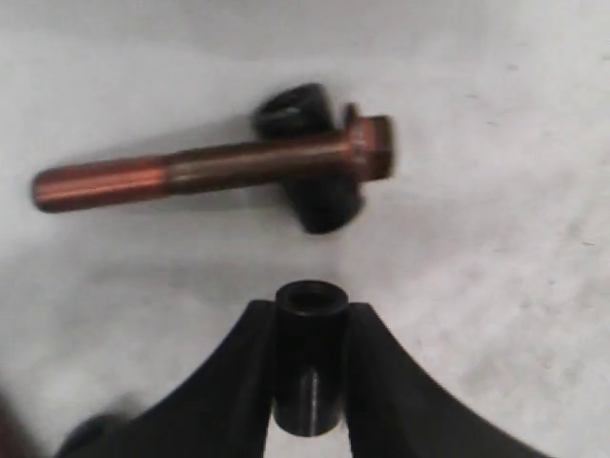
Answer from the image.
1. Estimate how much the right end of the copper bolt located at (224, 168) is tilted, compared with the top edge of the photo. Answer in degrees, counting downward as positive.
-8
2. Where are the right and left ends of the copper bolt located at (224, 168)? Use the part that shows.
(393, 144) and (32, 194)
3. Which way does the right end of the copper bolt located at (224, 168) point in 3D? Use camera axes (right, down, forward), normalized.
[0.99, -0.14, 0.03]
